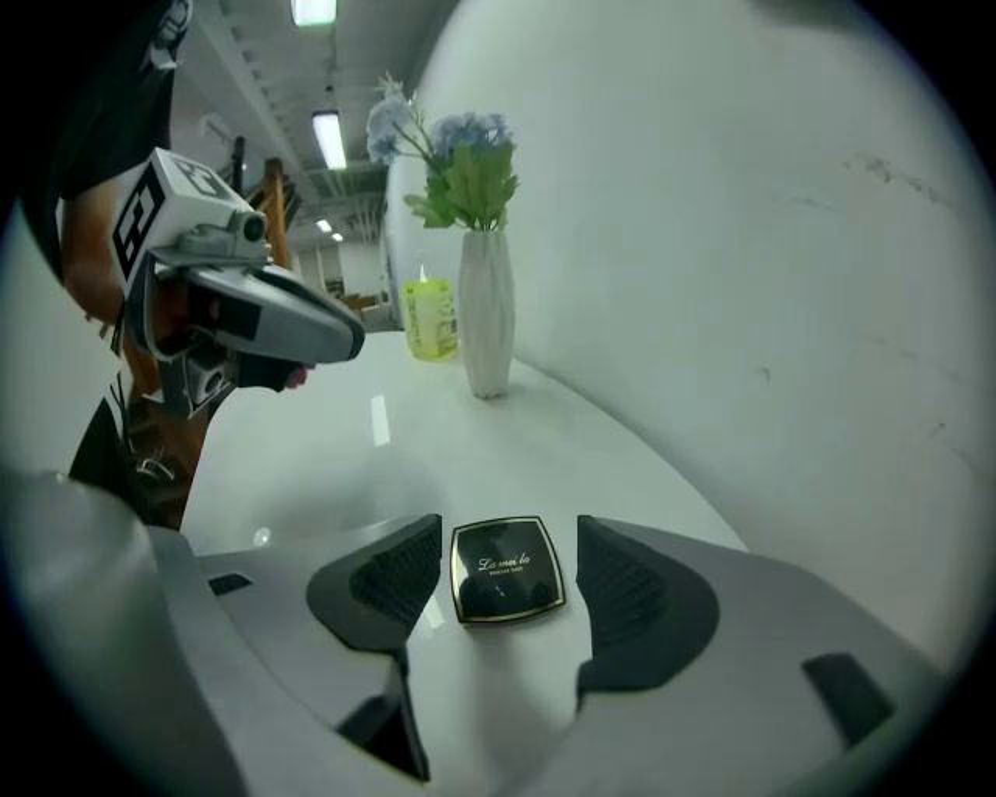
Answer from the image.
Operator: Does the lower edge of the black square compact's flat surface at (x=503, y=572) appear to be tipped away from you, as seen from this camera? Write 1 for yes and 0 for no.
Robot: 0
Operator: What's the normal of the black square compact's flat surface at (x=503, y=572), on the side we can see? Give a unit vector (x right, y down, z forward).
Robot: x=-0.02, y=-0.84, z=-0.54
